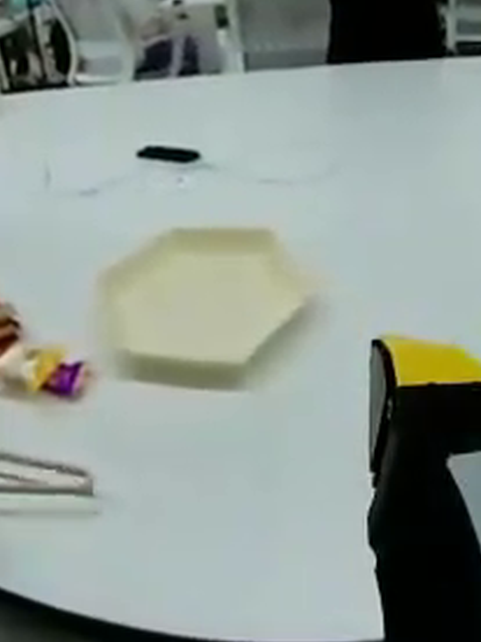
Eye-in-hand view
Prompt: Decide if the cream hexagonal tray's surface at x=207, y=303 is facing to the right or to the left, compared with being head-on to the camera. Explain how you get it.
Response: Normal (right, down, forward): [-0.09, -0.71, -0.70]
Result: Left

